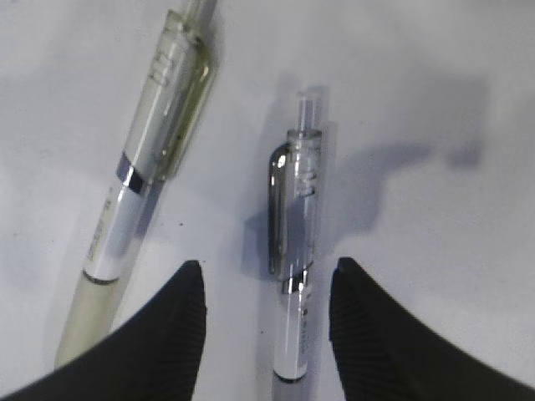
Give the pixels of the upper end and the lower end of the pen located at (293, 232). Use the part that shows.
(298, 93) and (288, 383)
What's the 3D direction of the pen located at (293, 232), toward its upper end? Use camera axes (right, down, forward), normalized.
x=0.02, y=-0.97, z=-0.25
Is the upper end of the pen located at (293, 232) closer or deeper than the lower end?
closer
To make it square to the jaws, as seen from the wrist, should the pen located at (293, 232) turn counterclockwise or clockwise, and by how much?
turn it counterclockwise by 1°
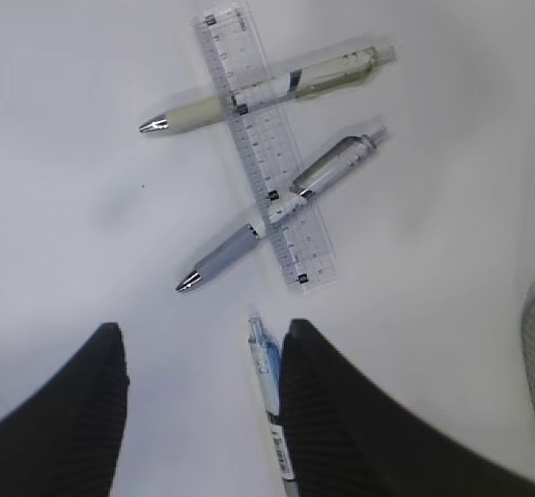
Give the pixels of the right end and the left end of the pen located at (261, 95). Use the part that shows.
(395, 56) and (139, 130)
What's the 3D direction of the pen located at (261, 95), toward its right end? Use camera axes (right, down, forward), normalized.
x=0.95, y=-0.29, z=0.14
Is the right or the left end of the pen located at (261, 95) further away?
the right end
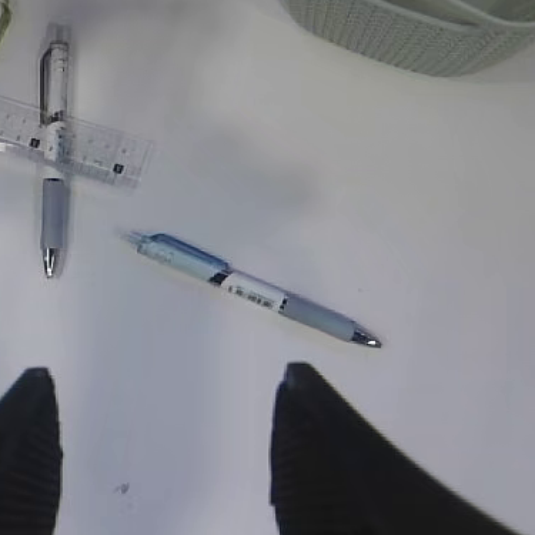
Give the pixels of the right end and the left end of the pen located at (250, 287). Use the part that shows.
(381, 345) and (127, 233)
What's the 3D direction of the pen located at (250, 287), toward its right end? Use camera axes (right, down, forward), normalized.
x=0.92, y=0.40, z=0.02
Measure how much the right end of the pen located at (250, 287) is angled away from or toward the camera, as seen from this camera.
away from the camera by 1°
